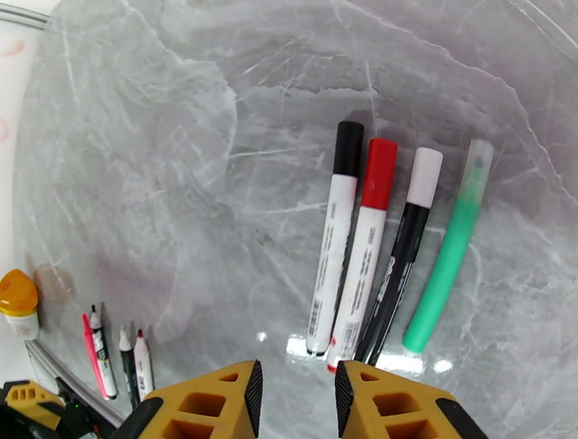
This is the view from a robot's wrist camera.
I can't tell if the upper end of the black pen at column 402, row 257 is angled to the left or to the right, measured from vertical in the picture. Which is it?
To the right.

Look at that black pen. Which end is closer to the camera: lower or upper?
The upper end.

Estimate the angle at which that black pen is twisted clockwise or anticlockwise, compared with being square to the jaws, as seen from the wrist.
15 degrees clockwise.

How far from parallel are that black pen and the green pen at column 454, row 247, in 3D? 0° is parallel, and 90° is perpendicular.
2 degrees.

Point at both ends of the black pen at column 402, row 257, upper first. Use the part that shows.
column 431, row 149 and column 363, row 362

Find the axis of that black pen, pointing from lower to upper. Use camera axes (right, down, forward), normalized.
x=0.24, y=-0.96, z=-0.14

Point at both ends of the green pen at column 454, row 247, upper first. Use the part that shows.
column 483, row 140 and column 410, row 350

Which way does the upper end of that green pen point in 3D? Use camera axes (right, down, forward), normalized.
x=0.28, y=-0.95, z=-0.16

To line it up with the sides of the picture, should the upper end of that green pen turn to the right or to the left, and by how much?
Turn it 19 degrees to the left.

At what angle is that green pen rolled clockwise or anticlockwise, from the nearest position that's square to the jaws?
18 degrees clockwise.

